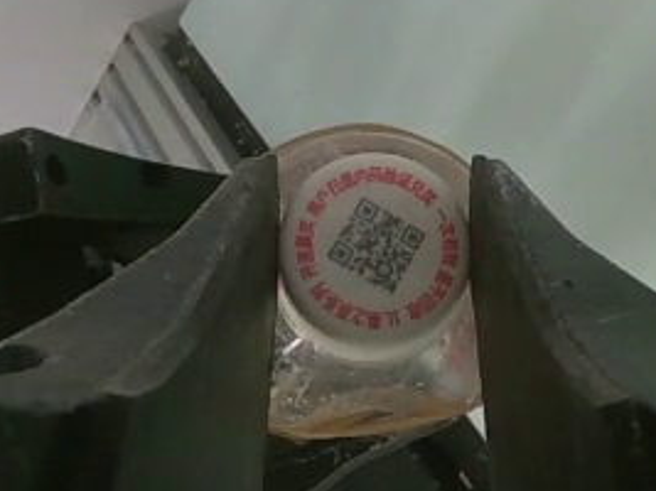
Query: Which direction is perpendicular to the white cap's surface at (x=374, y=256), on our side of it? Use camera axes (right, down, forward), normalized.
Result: [0.05, -0.14, -0.99]
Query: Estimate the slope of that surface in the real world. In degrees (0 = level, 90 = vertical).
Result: 50°
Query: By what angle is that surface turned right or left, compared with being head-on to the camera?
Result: 5° right
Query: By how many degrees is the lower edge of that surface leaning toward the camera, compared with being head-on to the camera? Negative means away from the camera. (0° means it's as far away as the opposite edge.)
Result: 8
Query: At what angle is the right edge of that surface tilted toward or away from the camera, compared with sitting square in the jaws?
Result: 7° away from the camera
